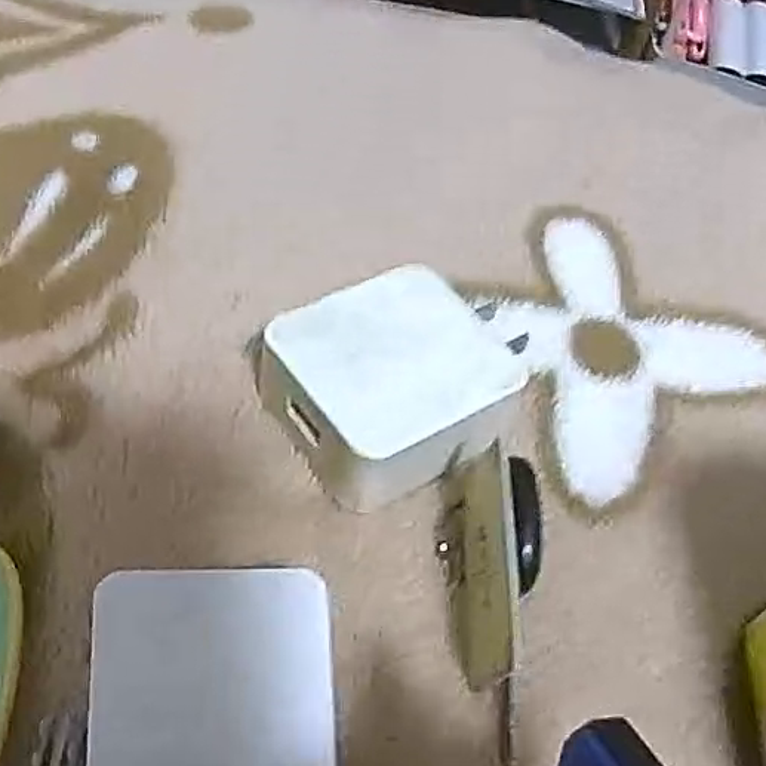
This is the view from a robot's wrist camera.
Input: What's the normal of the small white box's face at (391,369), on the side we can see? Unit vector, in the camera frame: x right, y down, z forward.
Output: [0.16, -0.60, -0.78]
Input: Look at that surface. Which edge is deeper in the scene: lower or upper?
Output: upper
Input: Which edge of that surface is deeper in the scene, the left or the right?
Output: right
